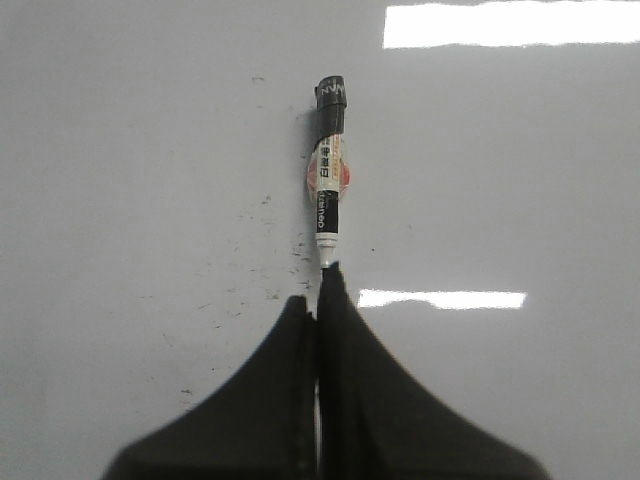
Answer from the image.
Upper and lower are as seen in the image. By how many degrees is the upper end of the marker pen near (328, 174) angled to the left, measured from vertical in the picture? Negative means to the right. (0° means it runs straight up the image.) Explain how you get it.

Ends: upper (331, 76); lower (325, 268)
Result: -2

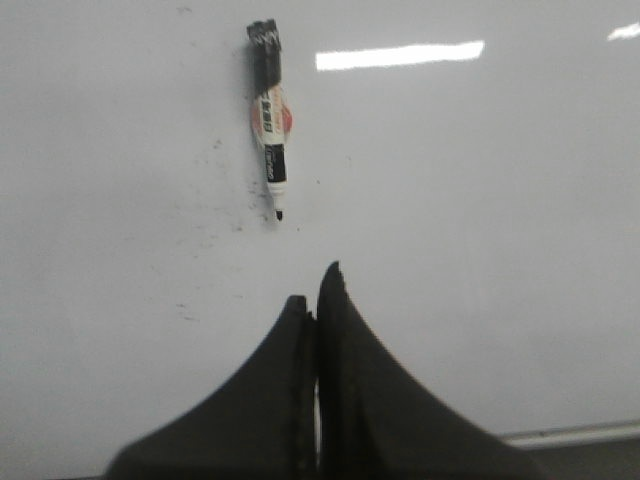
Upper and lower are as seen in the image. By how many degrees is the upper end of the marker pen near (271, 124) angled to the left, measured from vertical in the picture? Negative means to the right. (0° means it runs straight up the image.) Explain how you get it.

Ends: upper (262, 19); lower (279, 220)
Result: 5

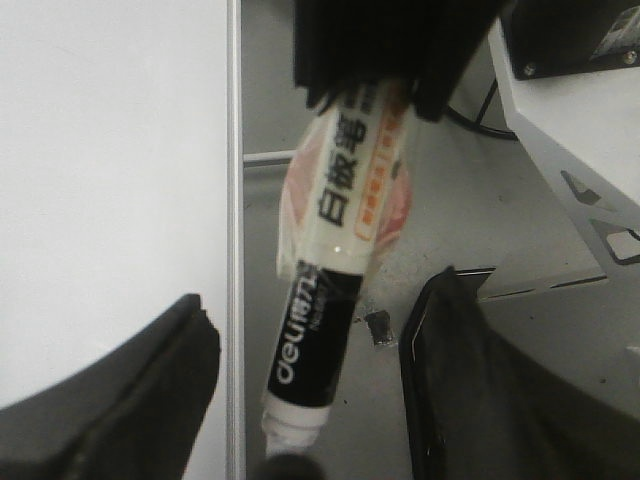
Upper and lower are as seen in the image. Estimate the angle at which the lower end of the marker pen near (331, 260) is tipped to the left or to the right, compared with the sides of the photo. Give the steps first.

Ends: lower (280, 458); upper (379, 75)
Result: 14° left

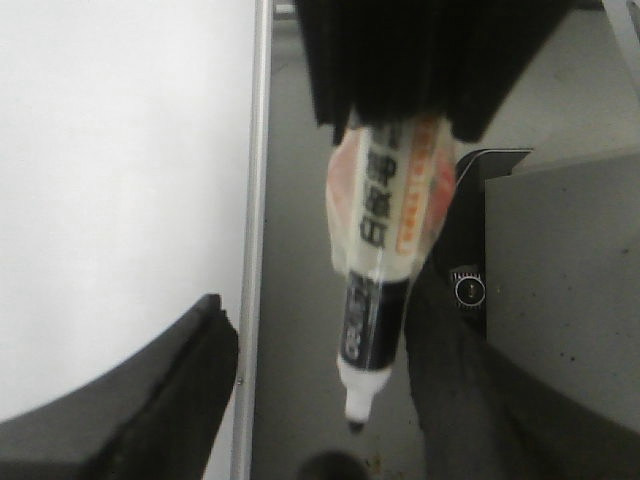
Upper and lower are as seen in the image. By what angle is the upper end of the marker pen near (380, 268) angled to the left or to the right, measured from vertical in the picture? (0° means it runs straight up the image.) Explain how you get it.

Ends: upper (404, 116); lower (357, 431)
Result: 8° right

